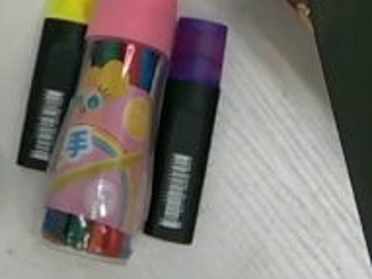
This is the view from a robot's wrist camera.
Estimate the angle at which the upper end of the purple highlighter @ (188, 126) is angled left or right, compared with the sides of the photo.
Right by 10 deg
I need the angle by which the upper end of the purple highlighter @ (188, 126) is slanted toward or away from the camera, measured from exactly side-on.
Away from the camera by 4 deg
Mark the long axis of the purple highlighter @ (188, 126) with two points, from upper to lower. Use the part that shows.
(206, 19) and (168, 240)
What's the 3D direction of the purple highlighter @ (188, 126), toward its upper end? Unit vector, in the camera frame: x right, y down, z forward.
[0.19, -0.98, 0.06]
